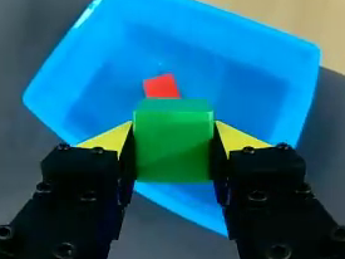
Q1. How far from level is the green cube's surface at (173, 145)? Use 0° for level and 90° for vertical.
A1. 30°

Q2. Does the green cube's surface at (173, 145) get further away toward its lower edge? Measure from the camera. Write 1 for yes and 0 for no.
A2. 1

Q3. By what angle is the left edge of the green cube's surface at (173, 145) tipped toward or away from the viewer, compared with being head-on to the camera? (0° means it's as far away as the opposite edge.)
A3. 2° away

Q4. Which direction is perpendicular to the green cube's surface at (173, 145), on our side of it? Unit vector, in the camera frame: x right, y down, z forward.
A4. x=-0.03, y=0.30, z=-0.95

